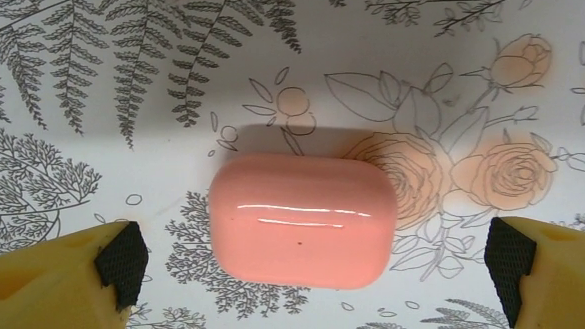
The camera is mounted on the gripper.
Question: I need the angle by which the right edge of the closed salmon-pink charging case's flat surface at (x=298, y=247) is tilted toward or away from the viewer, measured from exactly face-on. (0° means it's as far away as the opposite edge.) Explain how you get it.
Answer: Normal (right, down, forward): (-0.10, 0.48, -0.87)
Result: toward by 6 degrees

